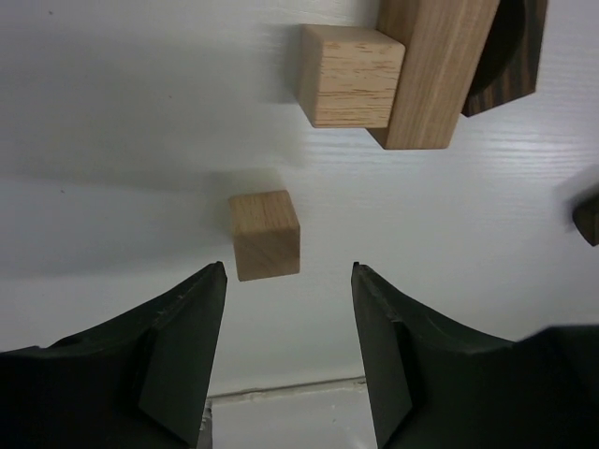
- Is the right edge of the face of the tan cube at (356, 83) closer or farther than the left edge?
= farther
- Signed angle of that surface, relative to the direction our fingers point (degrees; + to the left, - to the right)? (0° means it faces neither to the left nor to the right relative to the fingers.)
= -13
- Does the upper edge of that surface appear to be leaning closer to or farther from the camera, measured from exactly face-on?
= closer to the camera
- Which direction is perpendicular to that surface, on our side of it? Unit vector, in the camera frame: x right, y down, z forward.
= x=0.21, y=0.59, z=-0.78
